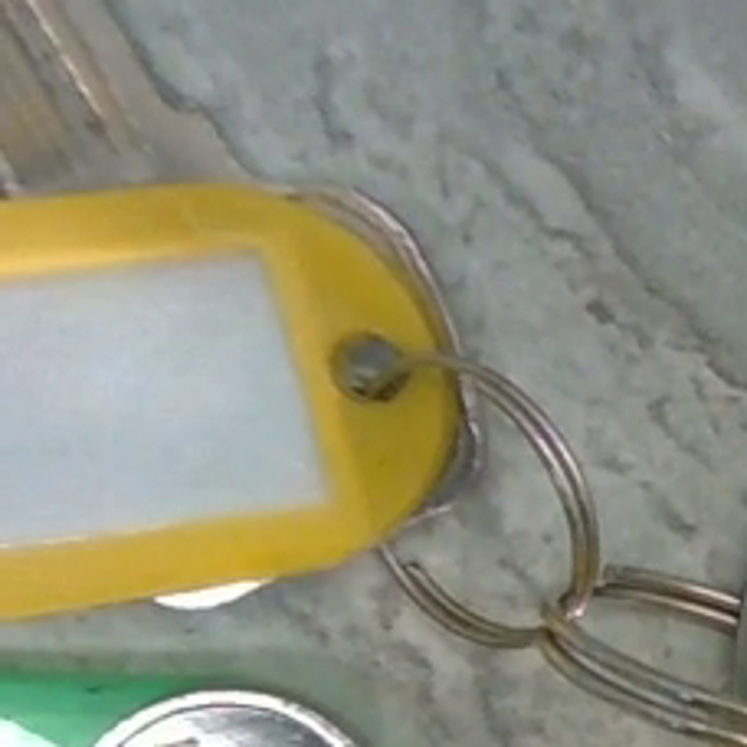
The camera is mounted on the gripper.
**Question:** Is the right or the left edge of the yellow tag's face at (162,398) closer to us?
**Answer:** right

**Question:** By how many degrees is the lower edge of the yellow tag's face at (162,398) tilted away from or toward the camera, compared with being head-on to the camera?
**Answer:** away by 4 deg

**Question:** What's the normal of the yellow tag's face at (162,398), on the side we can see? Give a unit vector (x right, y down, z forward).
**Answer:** x=-0.21, y=0.03, z=-0.98

